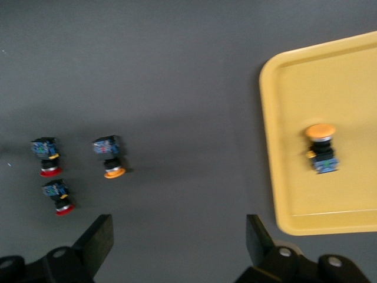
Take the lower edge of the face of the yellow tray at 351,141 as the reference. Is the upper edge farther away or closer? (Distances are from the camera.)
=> Closer
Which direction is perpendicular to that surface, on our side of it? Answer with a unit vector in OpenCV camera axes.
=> x=-0.15, y=0.38, z=-0.91
